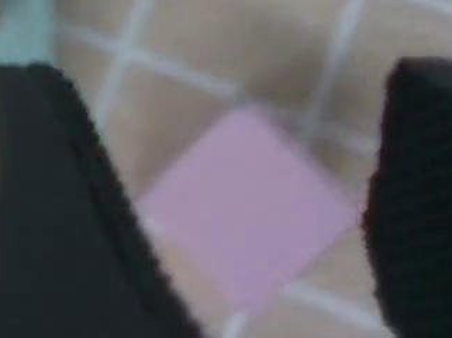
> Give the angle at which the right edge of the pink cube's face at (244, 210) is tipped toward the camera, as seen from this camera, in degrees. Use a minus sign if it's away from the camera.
-6
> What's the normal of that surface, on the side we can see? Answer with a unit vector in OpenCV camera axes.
x=0.10, y=0.02, z=-0.99
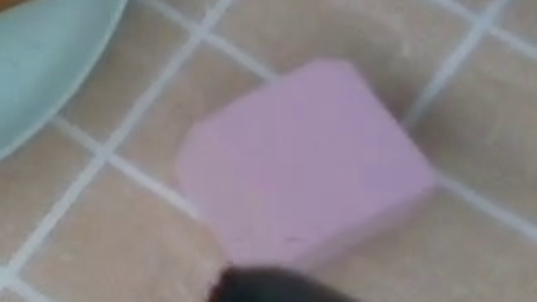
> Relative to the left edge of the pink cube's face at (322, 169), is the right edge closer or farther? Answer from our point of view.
farther
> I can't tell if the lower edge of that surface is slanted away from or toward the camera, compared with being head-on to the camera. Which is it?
toward the camera
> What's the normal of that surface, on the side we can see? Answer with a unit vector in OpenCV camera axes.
x=0.20, y=-0.34, z=-0.92
